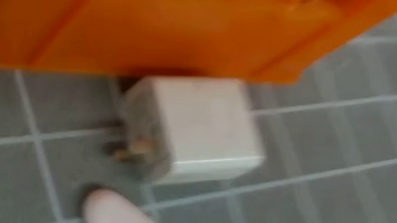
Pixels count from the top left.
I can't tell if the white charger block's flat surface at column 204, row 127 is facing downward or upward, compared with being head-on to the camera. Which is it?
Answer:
up
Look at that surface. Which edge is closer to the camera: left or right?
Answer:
left
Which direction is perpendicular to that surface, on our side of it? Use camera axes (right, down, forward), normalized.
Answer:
(0.55, -0.46, -0.70)
